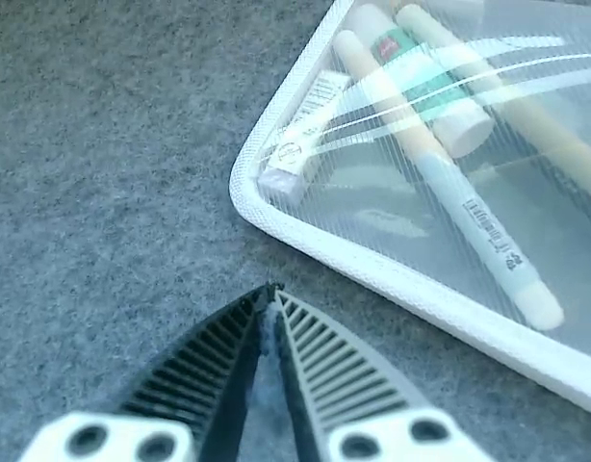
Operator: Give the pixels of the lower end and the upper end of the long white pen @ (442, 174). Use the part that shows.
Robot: (553, 328) and (340, 31)
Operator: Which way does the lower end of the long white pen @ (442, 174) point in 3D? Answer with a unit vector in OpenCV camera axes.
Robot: (0.39, 0.81, -0.43)
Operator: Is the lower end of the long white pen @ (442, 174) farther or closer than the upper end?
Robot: Closer
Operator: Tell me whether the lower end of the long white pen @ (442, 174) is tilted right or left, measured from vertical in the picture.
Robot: Right
